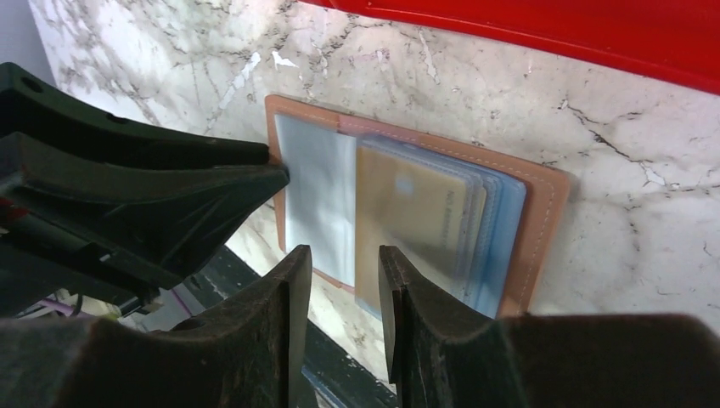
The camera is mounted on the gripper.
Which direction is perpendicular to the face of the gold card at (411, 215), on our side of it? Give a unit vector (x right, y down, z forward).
[-0.68, 0.32, -0.66]
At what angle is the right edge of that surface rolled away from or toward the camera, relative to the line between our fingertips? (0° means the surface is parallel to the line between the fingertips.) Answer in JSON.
{"direction": "toward", "degrees": 43}
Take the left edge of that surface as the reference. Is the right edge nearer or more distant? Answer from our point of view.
nearer
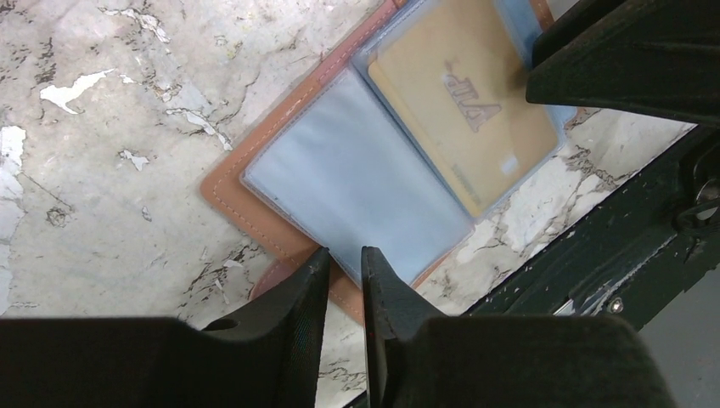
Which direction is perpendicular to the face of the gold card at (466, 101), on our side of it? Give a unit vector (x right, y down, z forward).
[0.32, 0.29, -0.90]
